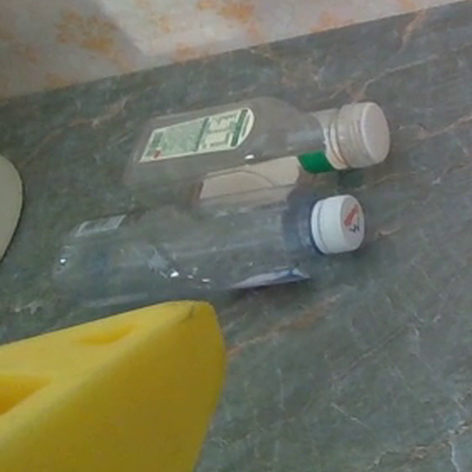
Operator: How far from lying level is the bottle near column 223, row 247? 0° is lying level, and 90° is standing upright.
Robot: 3 degrees.
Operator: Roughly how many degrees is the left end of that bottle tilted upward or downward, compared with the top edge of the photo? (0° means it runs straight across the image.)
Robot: Down by 10 degrees.
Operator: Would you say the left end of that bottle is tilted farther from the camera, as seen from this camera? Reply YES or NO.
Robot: YES
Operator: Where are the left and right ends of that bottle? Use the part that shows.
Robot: column 53, row 275 and column 364, row 223
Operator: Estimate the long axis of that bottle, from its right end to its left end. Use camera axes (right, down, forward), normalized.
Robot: [-0.84, 0.11, 0.52]
